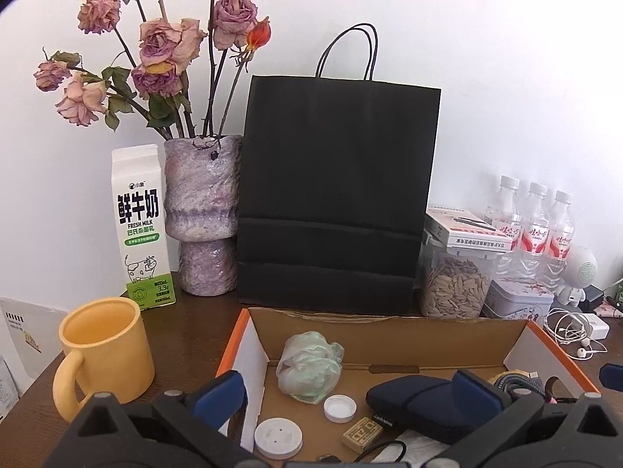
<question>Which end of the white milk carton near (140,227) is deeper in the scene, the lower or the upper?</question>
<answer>The lower end.</answer>
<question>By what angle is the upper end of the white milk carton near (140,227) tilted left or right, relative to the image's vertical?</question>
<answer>Left by 5 deg.</answer>
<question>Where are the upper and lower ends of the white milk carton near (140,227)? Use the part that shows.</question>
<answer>(138,145) and (151,308)</answer>
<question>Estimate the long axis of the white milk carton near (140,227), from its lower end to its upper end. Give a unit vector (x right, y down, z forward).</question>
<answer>(0.04, -0.97, -0.23)</answer>
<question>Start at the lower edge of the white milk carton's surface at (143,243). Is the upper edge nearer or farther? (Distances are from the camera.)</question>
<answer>Nearer.</answer>
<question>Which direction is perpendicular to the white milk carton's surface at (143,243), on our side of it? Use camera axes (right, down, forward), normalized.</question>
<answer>(0.52, 0.25, -0.82)</answer>
